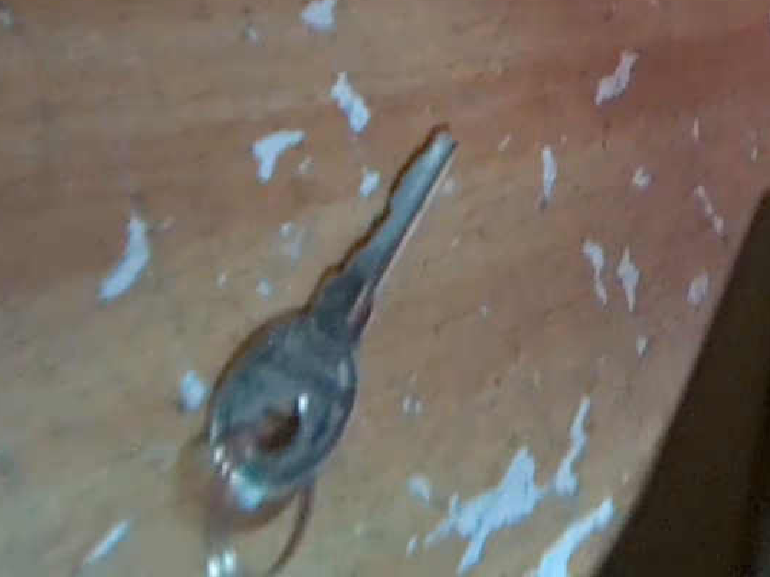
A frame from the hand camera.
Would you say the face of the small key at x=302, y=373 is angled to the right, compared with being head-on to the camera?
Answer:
yes
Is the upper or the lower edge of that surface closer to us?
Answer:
upper
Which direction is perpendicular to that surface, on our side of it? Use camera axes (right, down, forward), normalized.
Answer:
[0.58, 0.22, -0.78]
